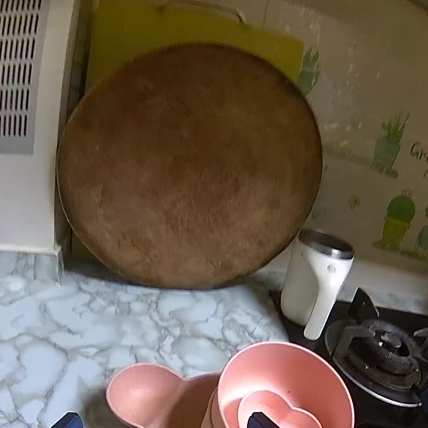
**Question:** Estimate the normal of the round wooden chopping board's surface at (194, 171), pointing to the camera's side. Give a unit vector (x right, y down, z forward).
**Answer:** [0.25, 0.38, -0.89]

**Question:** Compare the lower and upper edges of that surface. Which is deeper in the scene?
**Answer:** Lower.

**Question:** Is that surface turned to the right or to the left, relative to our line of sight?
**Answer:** Right.

